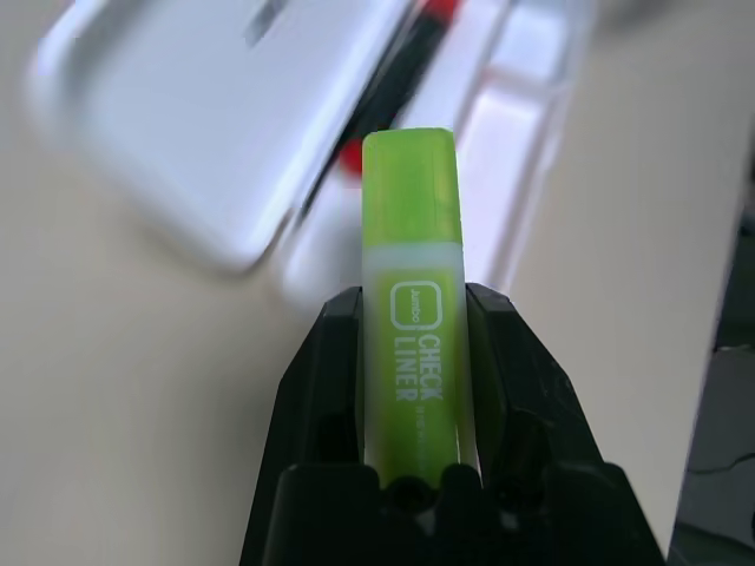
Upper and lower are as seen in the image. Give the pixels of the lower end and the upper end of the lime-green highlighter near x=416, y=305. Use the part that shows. x=426, y=486 and x=407, y=129
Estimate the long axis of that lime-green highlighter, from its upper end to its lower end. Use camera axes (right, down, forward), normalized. x=0.03, y=0.95, z=-0.32
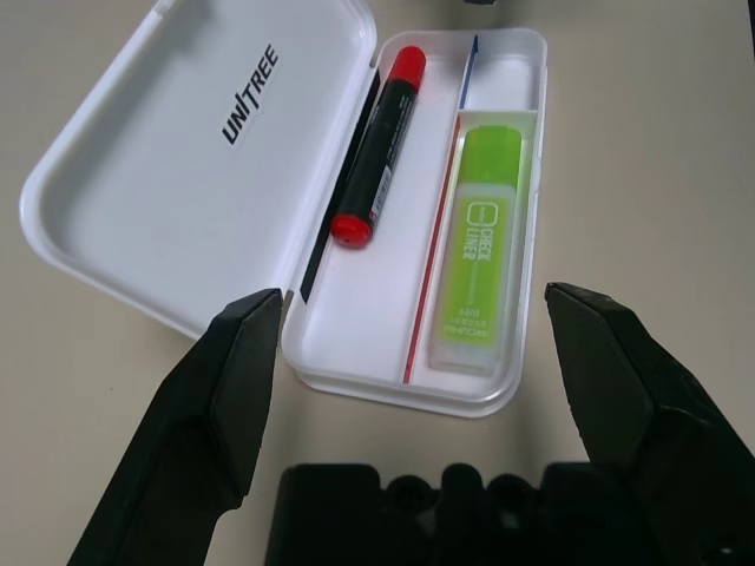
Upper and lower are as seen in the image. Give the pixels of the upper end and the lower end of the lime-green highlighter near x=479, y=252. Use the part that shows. x=495, y=126 and x=463, y=373
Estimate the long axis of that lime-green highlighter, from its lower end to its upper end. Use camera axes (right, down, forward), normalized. x=0.21, y=-0.86, z=0.46
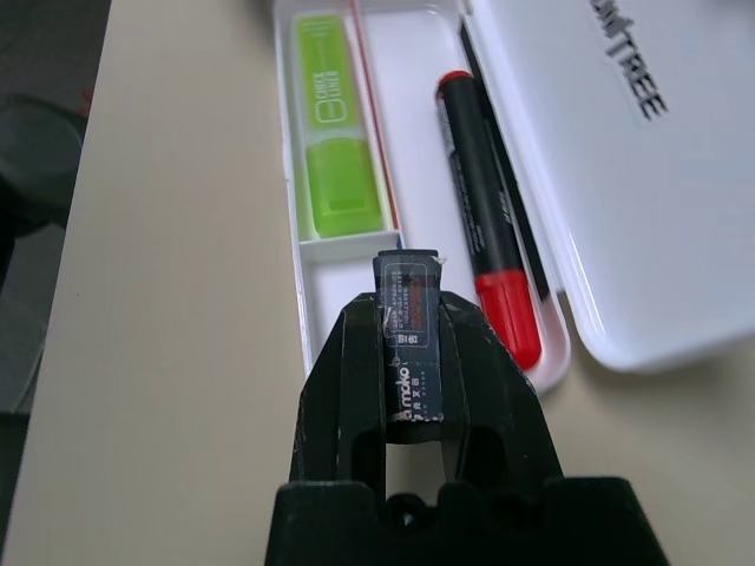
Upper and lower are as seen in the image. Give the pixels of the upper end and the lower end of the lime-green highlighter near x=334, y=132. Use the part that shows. x=317, y=15 and x=348, y=234
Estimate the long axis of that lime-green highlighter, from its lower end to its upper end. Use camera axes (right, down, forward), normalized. x=-0.15, y=-0.93, z=0.35
